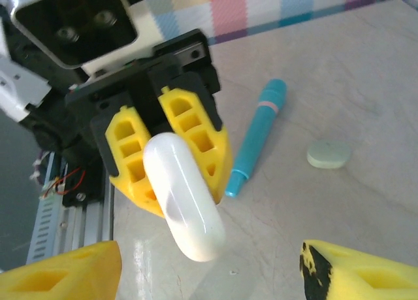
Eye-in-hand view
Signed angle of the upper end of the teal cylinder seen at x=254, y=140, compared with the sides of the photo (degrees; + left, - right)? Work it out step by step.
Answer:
Ends: upper x=280, y=79; lower x=230, y=197
Result: -23
